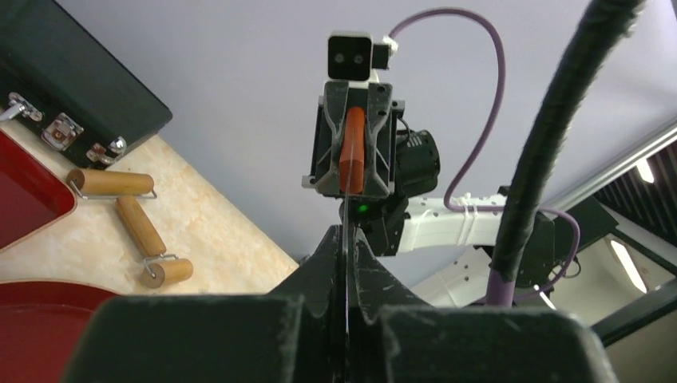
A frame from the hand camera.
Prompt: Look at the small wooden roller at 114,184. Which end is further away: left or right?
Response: right

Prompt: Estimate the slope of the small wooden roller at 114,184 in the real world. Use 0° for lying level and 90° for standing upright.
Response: 2°

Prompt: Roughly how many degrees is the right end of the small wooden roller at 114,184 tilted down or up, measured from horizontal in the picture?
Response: 2° down

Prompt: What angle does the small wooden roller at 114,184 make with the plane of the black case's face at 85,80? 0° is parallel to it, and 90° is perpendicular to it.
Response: 2°

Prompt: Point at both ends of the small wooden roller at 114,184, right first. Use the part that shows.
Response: 156,186 and 66,183

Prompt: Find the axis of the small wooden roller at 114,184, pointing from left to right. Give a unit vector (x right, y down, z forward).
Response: x=0.29, y=0.01, z=0.96

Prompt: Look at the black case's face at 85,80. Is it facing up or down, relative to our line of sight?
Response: up

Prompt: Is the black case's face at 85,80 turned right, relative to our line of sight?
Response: yes

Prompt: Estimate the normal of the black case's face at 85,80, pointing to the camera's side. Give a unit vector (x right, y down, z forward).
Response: x=0.77, y=-0.60, z=-0.20

